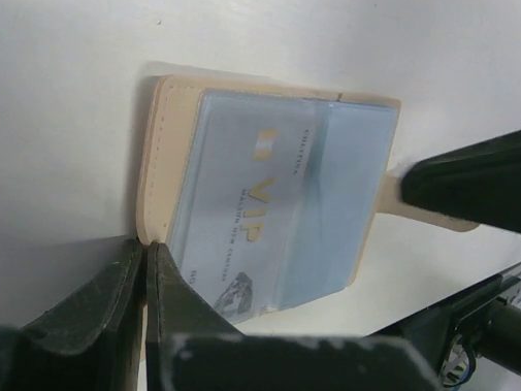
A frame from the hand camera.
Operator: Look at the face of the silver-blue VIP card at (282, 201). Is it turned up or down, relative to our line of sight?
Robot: Down
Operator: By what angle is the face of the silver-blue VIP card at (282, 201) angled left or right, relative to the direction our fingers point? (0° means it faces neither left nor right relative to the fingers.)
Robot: 40° right
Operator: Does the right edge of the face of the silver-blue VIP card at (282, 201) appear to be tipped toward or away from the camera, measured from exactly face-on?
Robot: Away
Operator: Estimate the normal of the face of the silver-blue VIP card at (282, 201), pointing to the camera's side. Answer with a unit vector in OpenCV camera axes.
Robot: (0.73, 0.29, -0.62)
